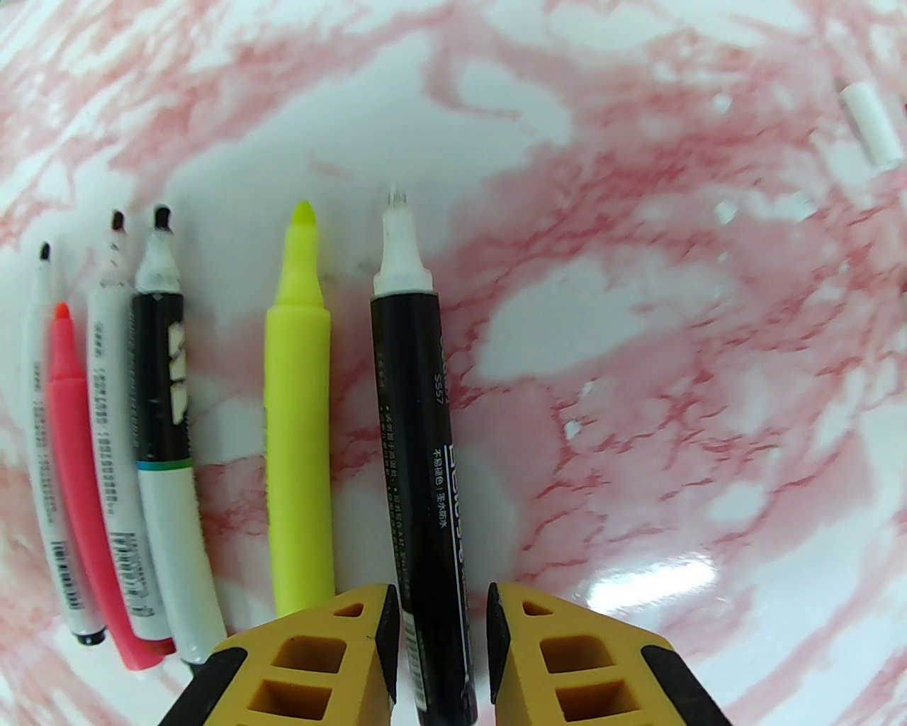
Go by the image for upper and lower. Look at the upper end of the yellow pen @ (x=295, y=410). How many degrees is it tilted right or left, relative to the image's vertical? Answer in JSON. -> {"direction": "none", "degrees": 0}
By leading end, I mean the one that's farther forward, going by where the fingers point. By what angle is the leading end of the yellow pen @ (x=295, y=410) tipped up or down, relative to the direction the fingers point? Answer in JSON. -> {"direction": "up", "degrees": 58}
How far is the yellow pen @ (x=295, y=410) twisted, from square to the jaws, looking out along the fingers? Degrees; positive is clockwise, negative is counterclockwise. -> 0
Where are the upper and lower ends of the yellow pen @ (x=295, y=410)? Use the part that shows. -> (x=306, y=201) and (x=306, y=616)
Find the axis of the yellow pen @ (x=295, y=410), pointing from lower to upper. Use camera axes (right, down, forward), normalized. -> x=-0.01, y=-1.00, z=0.09
